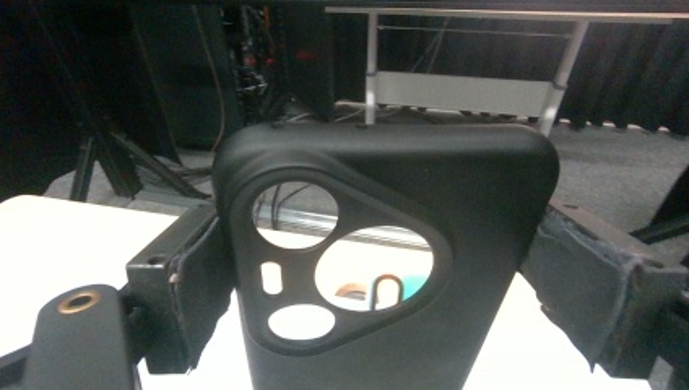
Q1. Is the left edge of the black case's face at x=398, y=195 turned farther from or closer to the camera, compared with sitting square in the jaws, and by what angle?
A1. 4° closer

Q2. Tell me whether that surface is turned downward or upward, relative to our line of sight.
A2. down

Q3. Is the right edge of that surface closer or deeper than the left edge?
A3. deeper

